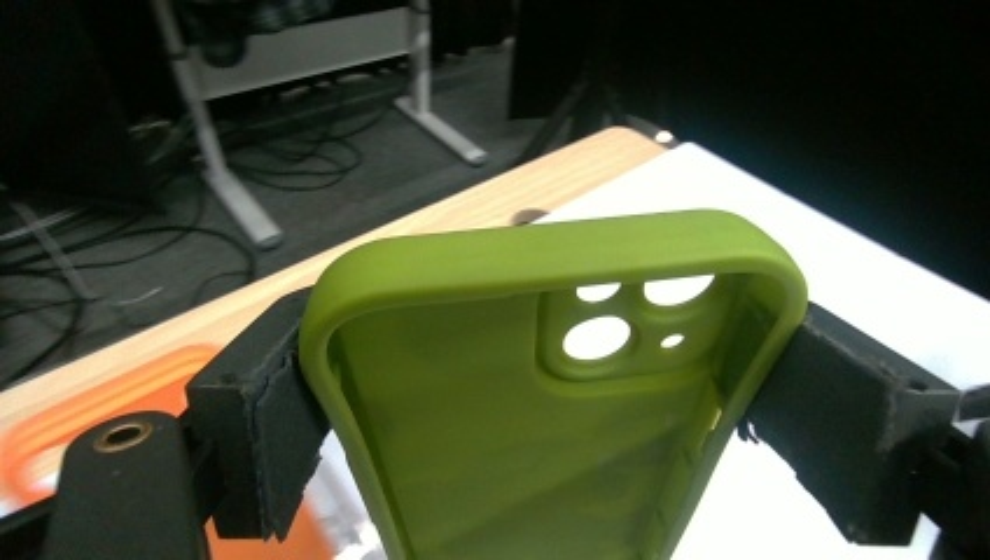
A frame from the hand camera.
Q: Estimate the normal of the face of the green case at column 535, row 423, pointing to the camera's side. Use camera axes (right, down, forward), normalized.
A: x=0.13, y=0.54, z=-0.83
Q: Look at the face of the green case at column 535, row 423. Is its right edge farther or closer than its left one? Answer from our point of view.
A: farther
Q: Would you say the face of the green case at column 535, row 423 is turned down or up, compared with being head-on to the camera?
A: down
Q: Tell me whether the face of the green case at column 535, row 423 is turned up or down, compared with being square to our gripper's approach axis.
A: down
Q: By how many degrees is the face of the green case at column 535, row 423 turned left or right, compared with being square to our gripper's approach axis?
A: 8 degrees right
